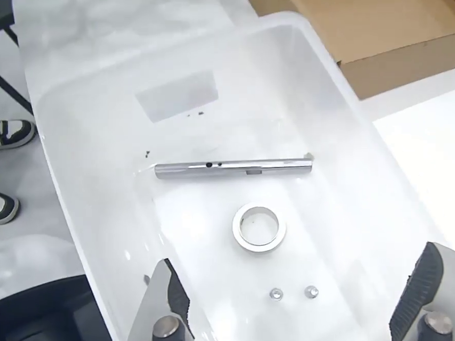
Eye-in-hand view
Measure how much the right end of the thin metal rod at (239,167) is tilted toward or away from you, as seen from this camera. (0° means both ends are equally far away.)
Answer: Toward me by 4 degrees
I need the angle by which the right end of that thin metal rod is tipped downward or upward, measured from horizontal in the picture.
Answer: Upward by 3 degrees
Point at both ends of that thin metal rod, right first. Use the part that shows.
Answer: (313,164) and (154,173)
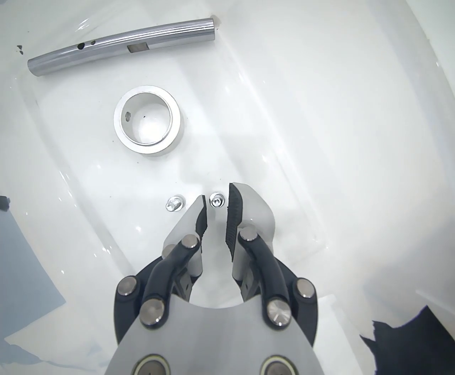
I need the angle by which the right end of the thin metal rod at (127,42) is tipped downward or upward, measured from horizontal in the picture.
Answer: Upward by 13 degrees
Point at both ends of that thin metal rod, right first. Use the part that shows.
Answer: (214,27) and (29,69)
